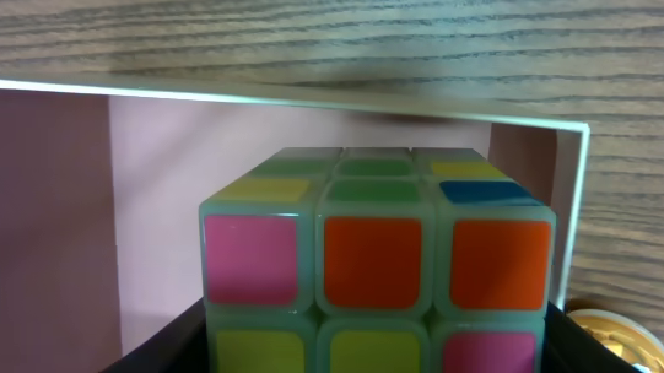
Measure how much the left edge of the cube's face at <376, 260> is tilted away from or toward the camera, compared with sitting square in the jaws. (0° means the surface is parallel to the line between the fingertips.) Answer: Away by 1°.
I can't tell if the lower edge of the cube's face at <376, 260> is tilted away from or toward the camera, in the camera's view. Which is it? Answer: Away.
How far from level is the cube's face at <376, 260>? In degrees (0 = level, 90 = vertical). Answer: 3°.
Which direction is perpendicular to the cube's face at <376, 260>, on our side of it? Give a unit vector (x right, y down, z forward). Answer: x=-0.12, y=0.22, z=-0.97
